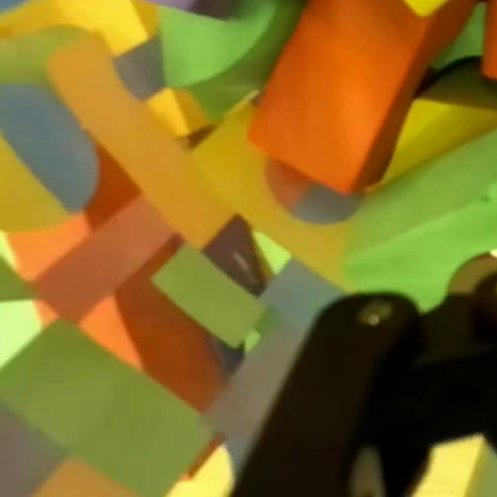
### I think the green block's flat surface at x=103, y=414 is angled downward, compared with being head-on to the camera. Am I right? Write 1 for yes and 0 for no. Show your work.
Normal (right, down, forward): x=0.43, y=-0.37, z=-0.83
Result: 0

